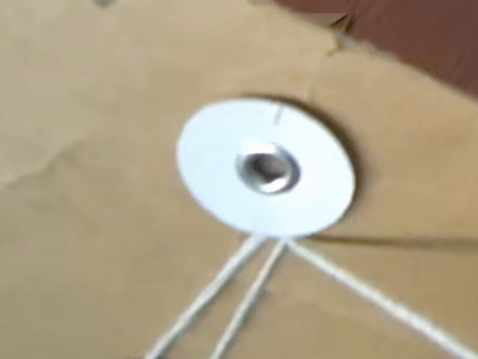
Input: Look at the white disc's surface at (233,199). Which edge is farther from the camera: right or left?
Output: left
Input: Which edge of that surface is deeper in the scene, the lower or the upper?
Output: lower
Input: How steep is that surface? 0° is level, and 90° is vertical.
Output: 74 degrees
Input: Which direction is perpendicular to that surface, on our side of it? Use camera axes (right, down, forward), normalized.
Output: [-0.34, 0.68, -0.65]
